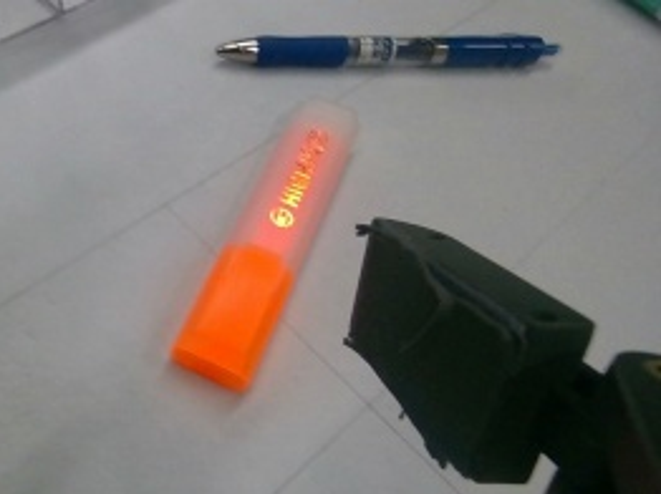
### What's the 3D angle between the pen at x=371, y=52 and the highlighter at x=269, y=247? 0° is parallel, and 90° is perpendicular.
59°

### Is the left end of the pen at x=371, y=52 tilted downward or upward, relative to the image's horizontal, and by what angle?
0°

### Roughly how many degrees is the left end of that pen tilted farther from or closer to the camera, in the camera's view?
closer by 27°

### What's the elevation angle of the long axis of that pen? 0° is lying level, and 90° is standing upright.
0°

